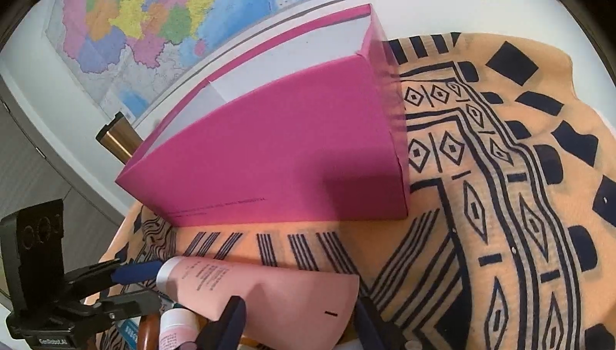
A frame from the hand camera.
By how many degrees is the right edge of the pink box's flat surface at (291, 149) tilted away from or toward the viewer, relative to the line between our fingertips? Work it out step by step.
Normal (right, down, forward): x=-0.24, y=0.72, z=-0.65
Line between the fingertips: x=1.00, y=0.01, z=0.04
Result: toward by 15 deg

